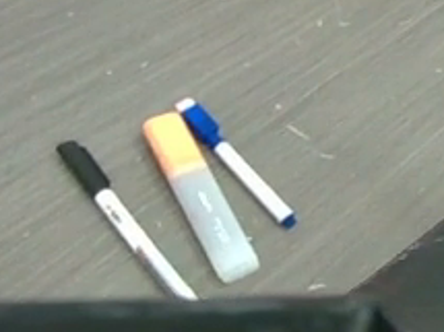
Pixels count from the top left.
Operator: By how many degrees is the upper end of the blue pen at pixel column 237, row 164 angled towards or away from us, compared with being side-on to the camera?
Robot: 22° away from us
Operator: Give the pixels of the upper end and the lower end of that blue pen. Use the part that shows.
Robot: column 180, row 101 and column 291, row 226
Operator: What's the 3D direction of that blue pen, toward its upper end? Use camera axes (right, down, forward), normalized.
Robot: x=-0.59, y=-0.71, z=0.38
